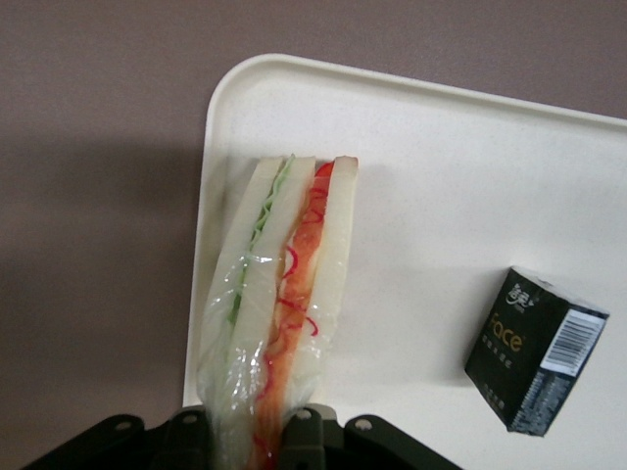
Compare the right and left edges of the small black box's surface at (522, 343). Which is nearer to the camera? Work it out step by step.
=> Normal (right, down, forward): x=-0.95, y=-0.26, z=-0.16
Result: The right edge
